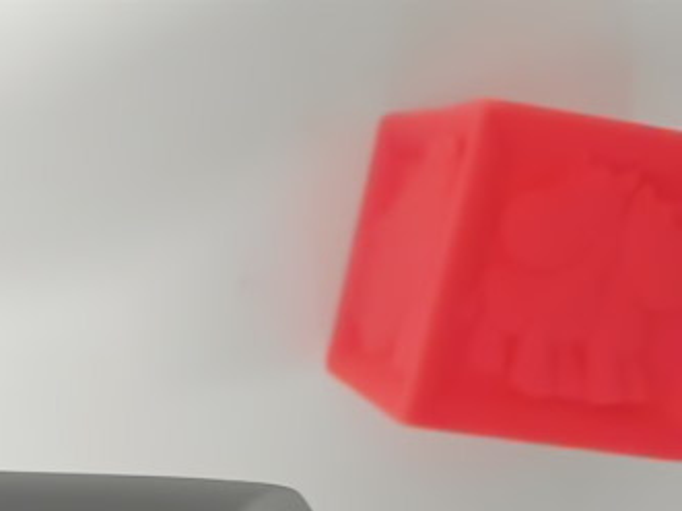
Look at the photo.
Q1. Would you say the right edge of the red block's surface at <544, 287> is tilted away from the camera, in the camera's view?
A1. yes

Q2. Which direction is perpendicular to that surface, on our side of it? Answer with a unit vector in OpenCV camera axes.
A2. [0.25, -0.01, -0.97]

